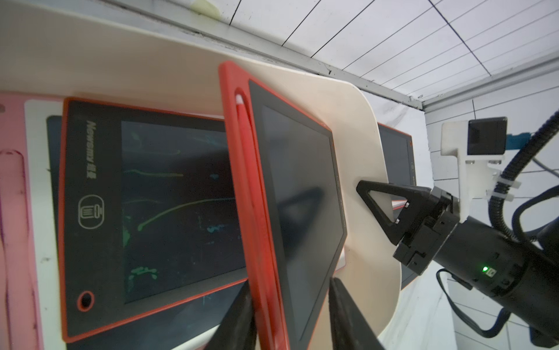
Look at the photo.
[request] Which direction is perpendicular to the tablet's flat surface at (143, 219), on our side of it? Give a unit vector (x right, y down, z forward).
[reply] x=0.60, y=-0.11, z=-0.79
